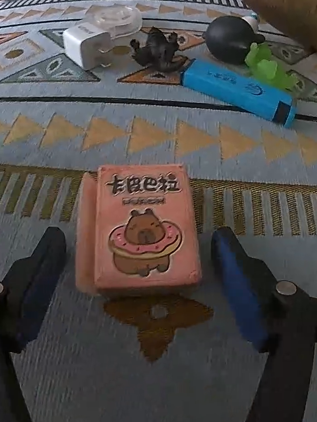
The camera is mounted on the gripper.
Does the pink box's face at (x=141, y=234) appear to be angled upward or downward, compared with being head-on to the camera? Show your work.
Normal (right, down, forward): (0.03, -0.44, -0.90)
Result: upward
